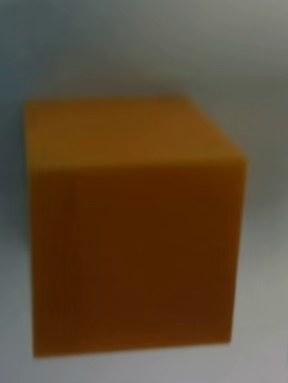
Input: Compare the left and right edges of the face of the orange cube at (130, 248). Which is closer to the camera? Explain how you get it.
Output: Normal (right, down, forward): [0.20, 0.41, -0.89]
Result: Left
